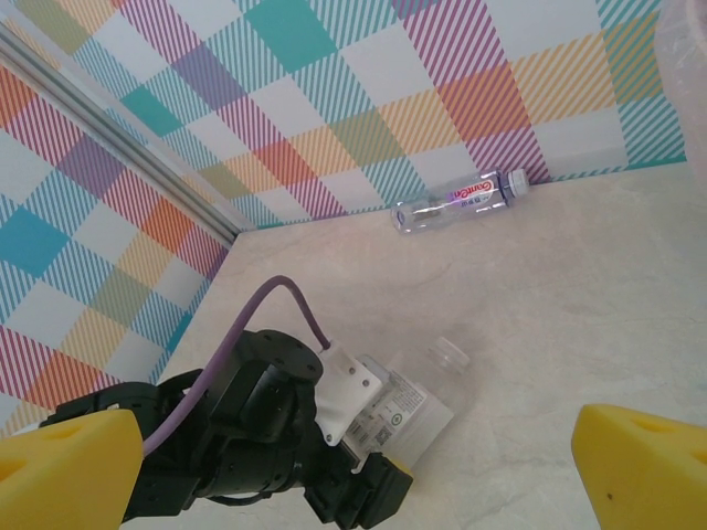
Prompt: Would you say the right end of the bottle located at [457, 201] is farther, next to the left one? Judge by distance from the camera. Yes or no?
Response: No

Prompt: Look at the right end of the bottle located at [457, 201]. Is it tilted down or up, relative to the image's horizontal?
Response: Up

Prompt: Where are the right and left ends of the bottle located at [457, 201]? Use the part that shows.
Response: [527, 179] and [393, 222]

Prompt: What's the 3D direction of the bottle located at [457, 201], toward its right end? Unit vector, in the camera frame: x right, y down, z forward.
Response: x=0.68, y=-0.18, z=-0.71

